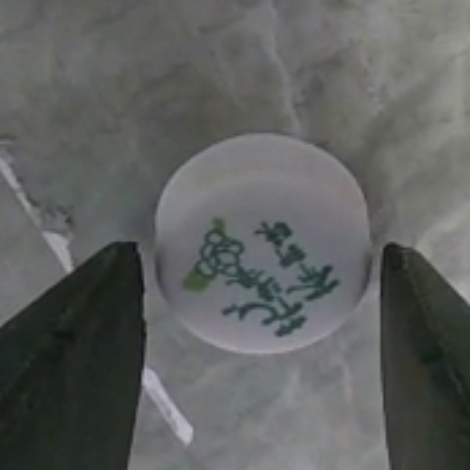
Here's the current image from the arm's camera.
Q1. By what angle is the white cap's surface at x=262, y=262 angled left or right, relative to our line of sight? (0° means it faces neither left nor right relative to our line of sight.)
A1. Right by 2 deg

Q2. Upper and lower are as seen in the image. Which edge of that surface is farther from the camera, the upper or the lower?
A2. The lower edge

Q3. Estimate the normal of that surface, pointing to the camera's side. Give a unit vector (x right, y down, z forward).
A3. (0.00, 0.44, -0.90)

